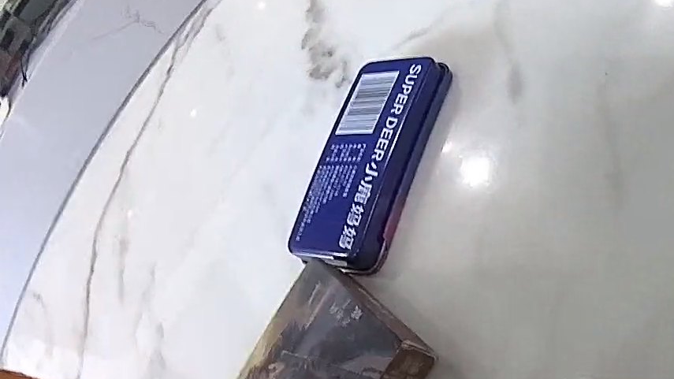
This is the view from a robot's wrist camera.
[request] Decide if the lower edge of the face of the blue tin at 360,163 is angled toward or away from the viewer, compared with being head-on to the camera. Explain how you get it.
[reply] Normal (right, down, forward): [-0.61, -0.44, -0.66]
Result: Toward the viewer.
